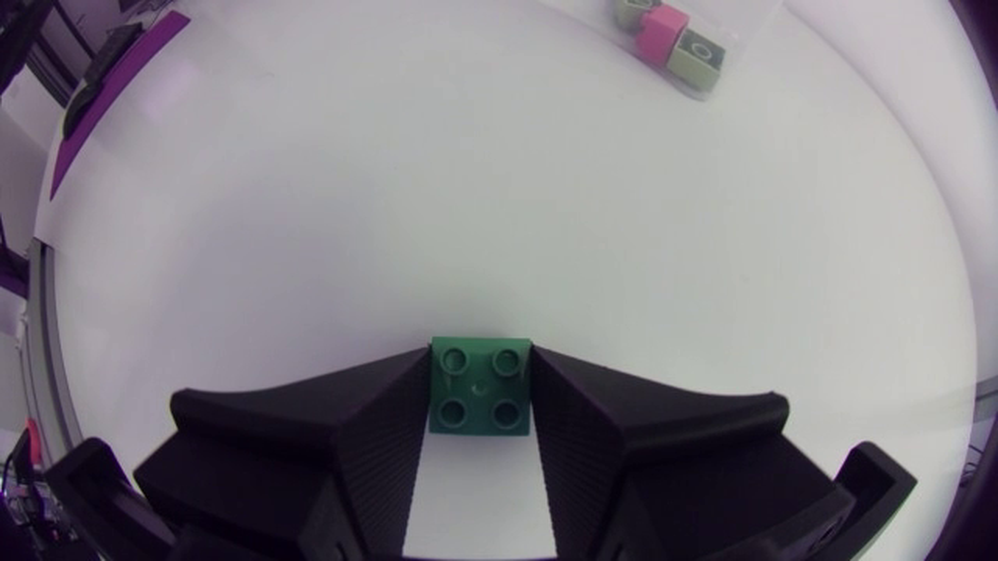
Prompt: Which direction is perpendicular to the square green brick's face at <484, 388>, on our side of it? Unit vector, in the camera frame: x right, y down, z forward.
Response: (0.01, -0.11, -0.99)

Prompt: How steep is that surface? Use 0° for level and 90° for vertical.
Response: 11°

